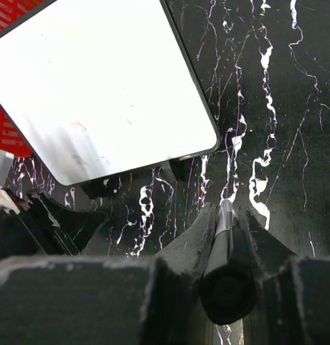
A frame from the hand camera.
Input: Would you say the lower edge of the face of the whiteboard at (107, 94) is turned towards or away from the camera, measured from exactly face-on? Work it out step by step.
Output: Normal (right, down, forward): x=-0.38, y=0.54, z=-0.75
Result: Away from the camera.
